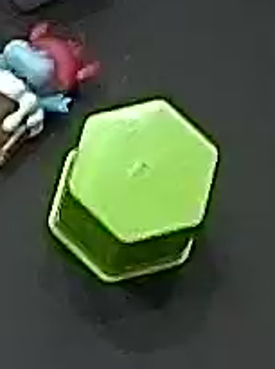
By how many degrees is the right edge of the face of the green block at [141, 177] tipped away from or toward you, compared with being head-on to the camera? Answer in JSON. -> {"direction": "away", "degrees": 8}
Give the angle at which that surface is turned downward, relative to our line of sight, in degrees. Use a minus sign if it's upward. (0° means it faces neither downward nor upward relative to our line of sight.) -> -20
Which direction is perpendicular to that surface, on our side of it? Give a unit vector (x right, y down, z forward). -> x=0.13, y=-0.33, z=-0.94
